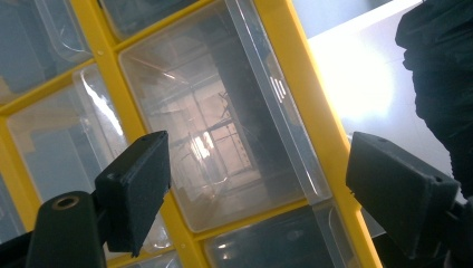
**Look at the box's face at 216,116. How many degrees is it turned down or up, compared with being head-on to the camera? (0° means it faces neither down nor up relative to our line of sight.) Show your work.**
Normal (right, down, forward): (-0.15, 0.08, -0.99)
Result: 1° down

